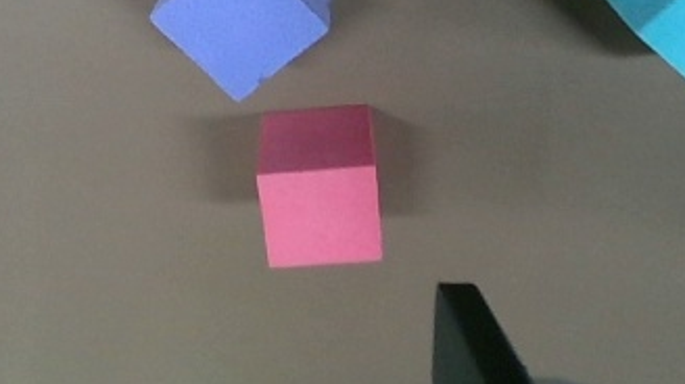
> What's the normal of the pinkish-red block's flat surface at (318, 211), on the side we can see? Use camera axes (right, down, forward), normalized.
x=0.04, y=0.59, z=-0.81
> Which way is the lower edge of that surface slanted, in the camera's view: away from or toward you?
Away.
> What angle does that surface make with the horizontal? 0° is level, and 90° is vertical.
0 deg.
